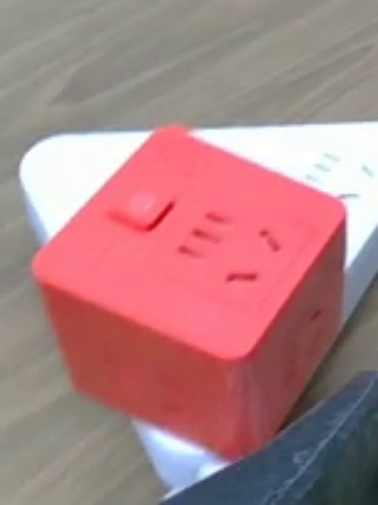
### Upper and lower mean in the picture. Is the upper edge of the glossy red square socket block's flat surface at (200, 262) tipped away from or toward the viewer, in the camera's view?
away

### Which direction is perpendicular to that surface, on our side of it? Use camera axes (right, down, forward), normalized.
x=-0.06, y=-0.60, z=-0.80

